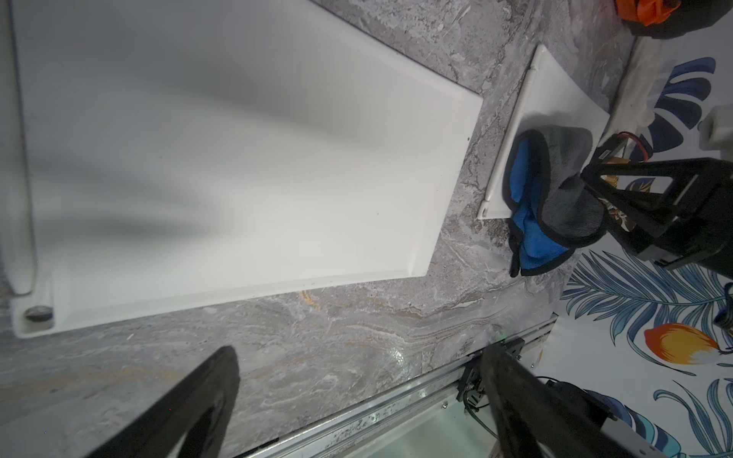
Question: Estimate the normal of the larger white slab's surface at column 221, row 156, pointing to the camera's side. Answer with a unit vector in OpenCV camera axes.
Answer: [0.55, 0.39, -0.74]

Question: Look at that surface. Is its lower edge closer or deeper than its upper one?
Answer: deeper

